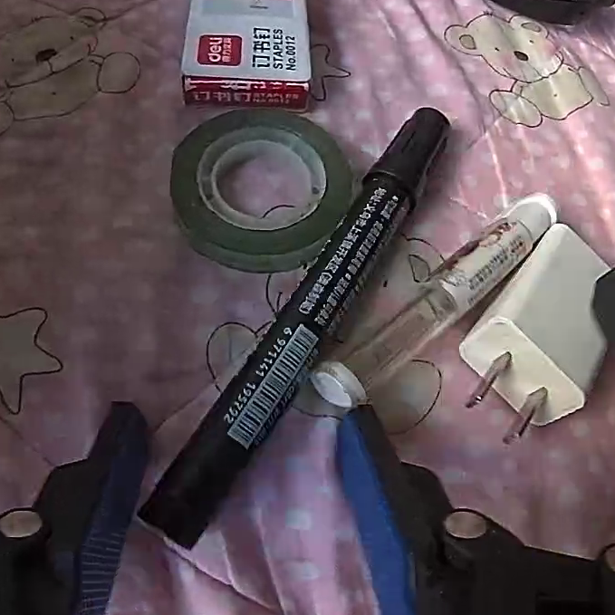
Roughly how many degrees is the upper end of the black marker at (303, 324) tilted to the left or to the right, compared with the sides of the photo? To the right by 34°
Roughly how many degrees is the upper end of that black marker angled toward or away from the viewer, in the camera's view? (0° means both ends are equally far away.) Away from the viewer by 25°
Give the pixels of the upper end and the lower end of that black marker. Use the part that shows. (437, 110) and (159, 530)
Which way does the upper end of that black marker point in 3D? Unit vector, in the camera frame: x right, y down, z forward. [0.51, -0.77, 0.37]
